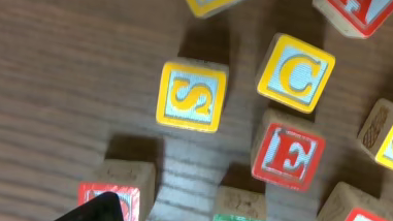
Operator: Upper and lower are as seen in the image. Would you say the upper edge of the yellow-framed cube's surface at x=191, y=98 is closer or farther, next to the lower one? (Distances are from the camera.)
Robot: closer
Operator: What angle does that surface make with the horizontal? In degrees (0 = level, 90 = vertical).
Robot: 1 degree
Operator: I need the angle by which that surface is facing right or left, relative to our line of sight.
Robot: 8 degrees left
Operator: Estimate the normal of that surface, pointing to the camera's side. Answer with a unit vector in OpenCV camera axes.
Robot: (-0.13, 0.23, -0.97)
